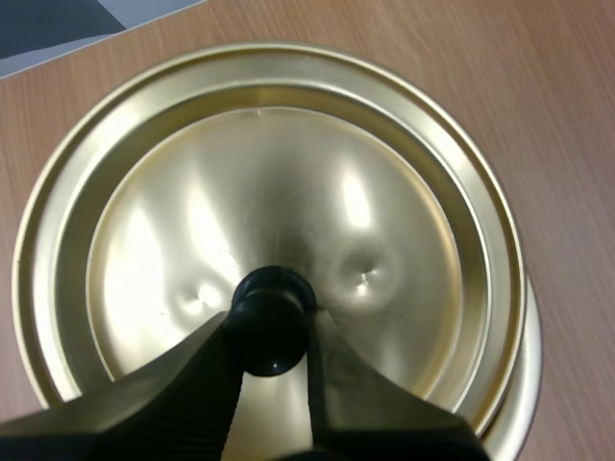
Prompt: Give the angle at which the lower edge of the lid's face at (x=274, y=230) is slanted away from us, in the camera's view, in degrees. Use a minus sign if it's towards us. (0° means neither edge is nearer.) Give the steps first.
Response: Normal (right, down, forward): (-0.04, -0.02, -1.00)
Result: -1

